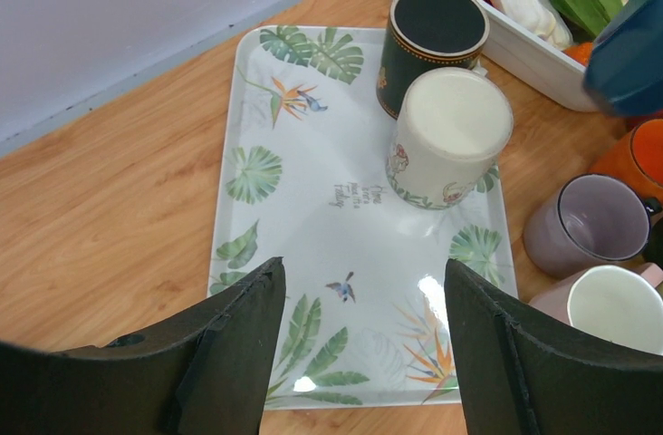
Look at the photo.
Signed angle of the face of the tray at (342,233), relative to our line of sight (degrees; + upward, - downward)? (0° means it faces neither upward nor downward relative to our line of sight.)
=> 19
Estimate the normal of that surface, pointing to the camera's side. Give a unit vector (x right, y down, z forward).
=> (-0.01, -0.36, -0.93)
